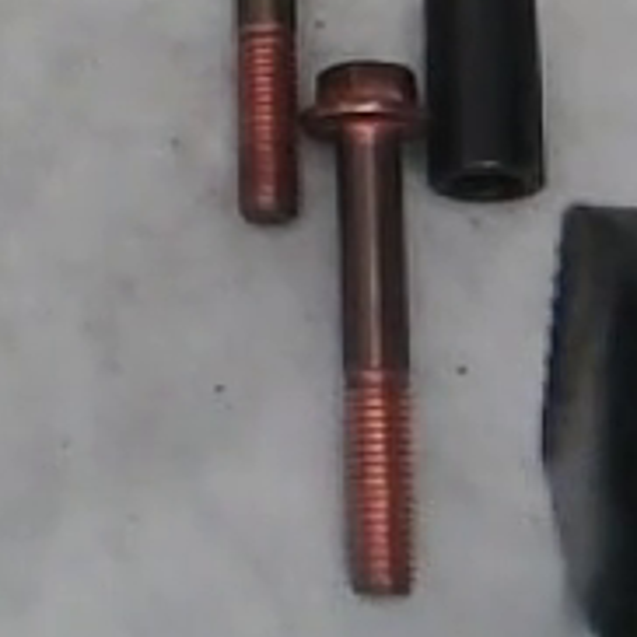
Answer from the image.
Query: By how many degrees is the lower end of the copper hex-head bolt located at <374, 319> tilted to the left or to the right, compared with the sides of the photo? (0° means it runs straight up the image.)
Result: 2 deg right
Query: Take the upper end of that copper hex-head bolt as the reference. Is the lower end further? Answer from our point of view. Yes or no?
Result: No
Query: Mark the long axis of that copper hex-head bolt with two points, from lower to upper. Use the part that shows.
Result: <384, 596> and <366, 64>
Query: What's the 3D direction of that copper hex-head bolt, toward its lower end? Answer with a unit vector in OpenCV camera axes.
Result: [0.00, 0.99, -0.15]
